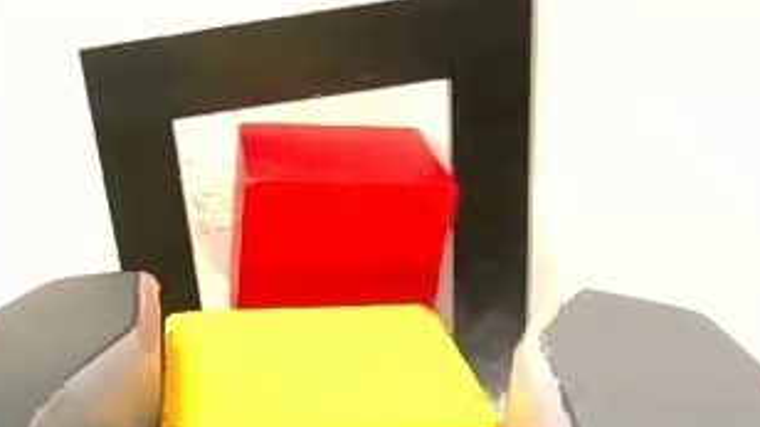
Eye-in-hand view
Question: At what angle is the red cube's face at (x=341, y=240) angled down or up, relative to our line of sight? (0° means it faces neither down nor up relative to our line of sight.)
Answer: down by 21°

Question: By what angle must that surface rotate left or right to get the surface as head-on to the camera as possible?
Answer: turn it left by 8°

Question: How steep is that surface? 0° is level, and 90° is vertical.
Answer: 1°

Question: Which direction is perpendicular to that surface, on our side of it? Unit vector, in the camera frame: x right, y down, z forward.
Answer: (0.16, 0.33, -0.93)

